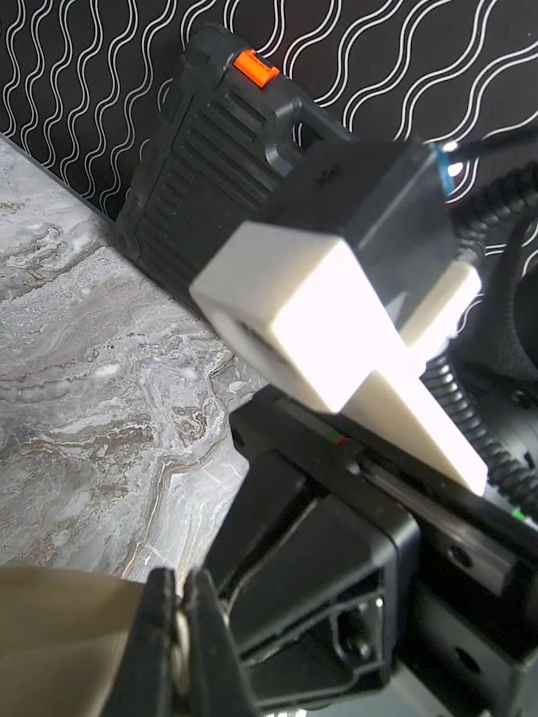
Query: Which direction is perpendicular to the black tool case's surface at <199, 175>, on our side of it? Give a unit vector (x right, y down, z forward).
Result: [-0.30, 0.57, -0.76]
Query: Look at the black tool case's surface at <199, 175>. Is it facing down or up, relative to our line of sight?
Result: Down
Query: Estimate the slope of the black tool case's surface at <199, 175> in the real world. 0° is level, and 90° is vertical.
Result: 87 degrees
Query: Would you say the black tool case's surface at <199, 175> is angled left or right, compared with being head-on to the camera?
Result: Left
